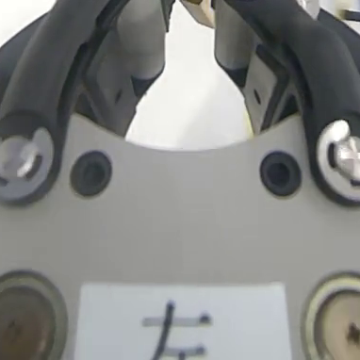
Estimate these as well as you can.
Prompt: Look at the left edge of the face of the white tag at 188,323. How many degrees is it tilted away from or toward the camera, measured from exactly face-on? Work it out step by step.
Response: Normal (right, down, forward): [0.05, -0.14, -0.99]
Result: Toward by 4 deg

